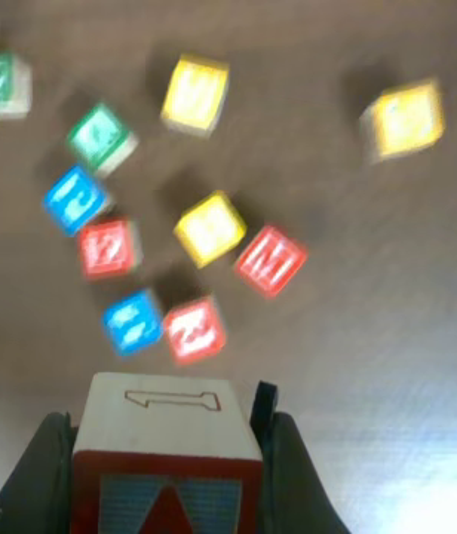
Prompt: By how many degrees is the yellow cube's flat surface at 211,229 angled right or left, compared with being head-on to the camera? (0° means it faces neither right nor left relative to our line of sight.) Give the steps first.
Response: Normal (right, down, forward): [0.01, 0.13, -0.99]
Result: left by 1°

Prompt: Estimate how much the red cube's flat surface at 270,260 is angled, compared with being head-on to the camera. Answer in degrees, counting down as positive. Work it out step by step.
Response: Normal (right, down, forward): [-0.02, 0.07, -1.00]
Result: 3

